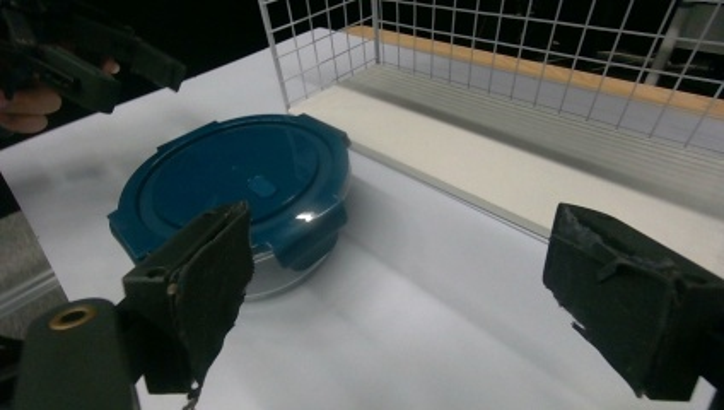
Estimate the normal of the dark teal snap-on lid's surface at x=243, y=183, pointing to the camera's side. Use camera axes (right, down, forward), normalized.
(-0.11, -0.72, -0.68)
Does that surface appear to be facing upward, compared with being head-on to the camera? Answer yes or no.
yes
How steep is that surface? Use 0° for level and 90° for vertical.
1°
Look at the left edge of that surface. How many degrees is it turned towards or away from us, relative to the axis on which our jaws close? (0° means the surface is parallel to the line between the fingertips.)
away from us by 7°
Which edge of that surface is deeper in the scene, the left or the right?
the left edge
